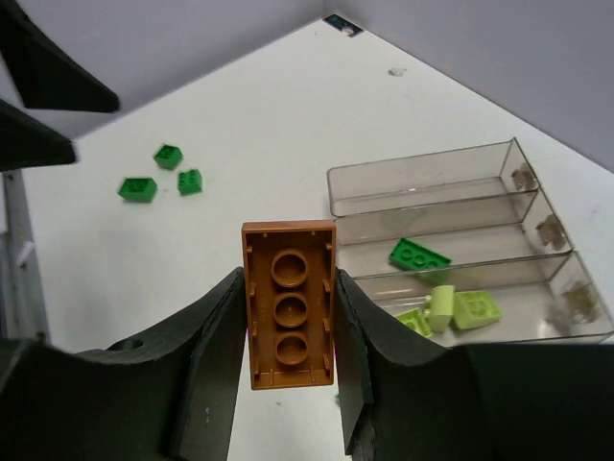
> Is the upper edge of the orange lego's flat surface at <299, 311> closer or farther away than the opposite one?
Closer
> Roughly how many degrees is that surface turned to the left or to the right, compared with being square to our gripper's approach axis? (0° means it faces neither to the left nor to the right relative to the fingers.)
3° right
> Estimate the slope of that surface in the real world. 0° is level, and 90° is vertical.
51°
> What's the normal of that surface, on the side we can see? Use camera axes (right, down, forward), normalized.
[0.04, 0.25, -0.97]
